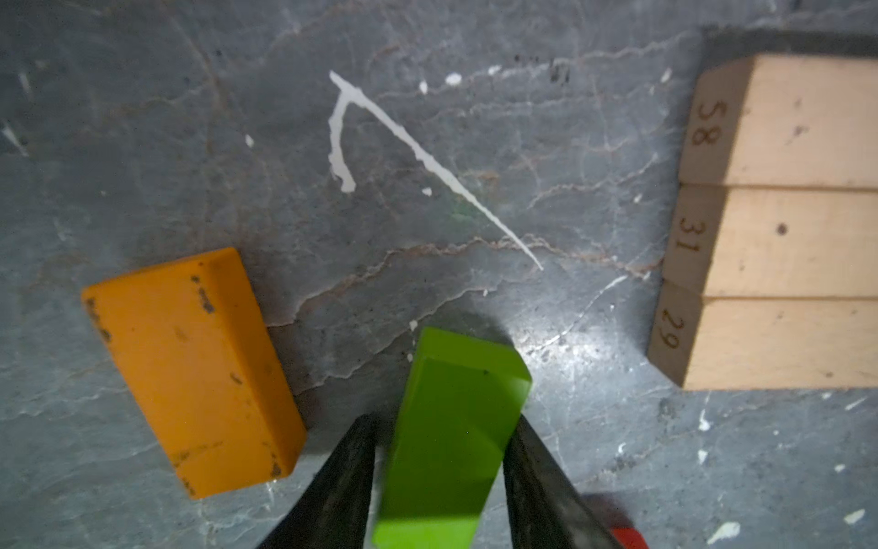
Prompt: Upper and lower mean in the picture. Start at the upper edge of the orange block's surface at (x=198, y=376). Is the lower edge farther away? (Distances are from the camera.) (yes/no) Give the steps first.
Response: Normal (right, down, forward): x=0.05, y=0.31, z=-0.95
Result: yes

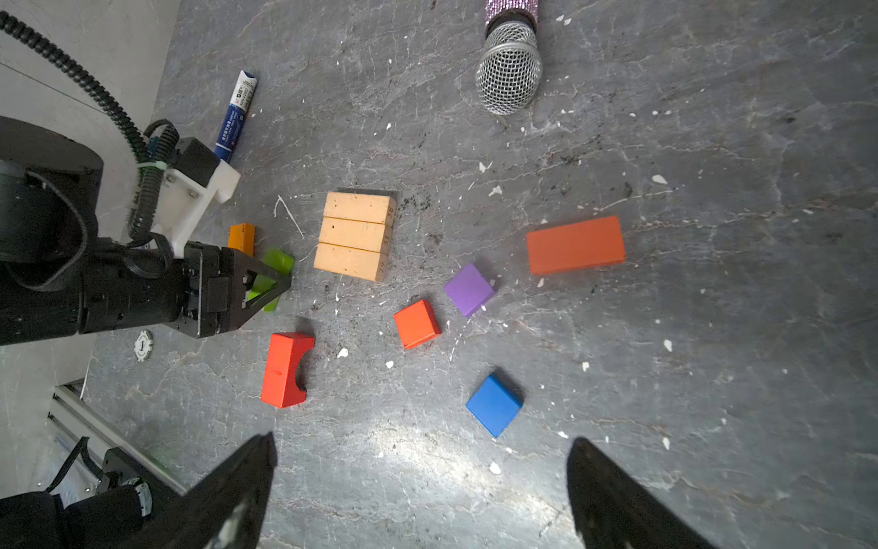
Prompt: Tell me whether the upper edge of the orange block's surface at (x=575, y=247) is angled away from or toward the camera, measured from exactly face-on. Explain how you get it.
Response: Normal (right, down, forward): x=-0.35, y=-0.13, z=-0.93
Result: away from the camera

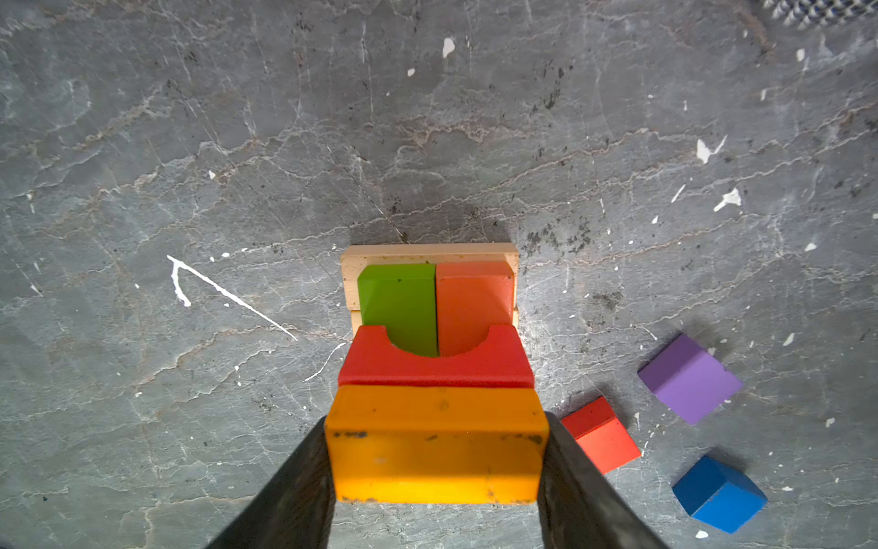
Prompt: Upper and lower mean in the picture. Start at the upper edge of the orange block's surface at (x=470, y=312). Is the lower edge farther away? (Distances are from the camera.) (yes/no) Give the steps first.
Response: Normal (right, down, forward): x=-0.05, y=0.27, z=-0.96
Result: yes

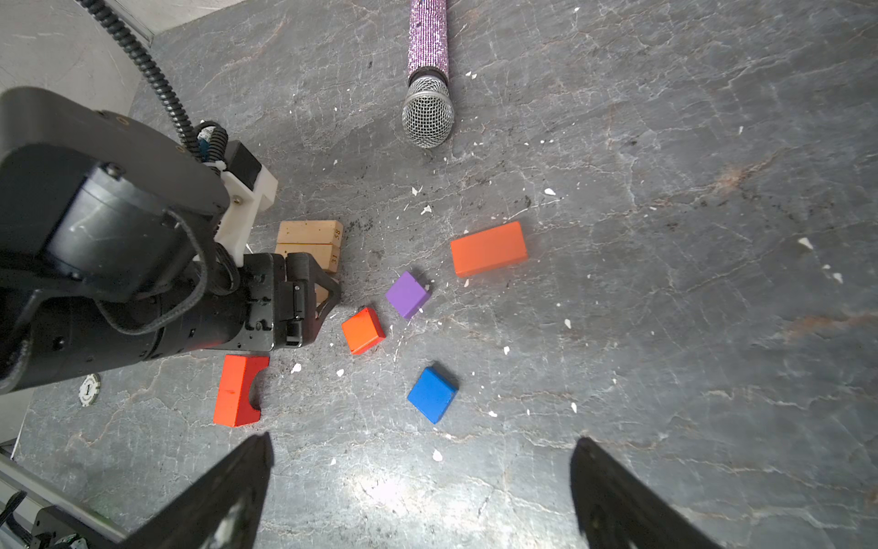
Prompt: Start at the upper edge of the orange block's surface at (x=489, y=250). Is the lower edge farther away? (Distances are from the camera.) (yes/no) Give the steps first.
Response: Normal (right, down, forward): x=-0.29, y=-0.22, z=-0.93
Result: no

